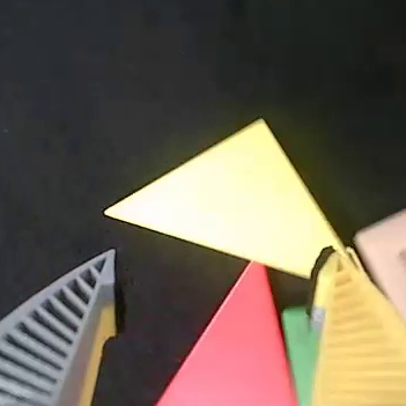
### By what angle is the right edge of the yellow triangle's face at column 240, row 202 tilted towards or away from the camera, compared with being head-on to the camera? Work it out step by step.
Normal (right, down, forward): [-0.17, 0.01, -0.99]
Result: towards the camera by 6°

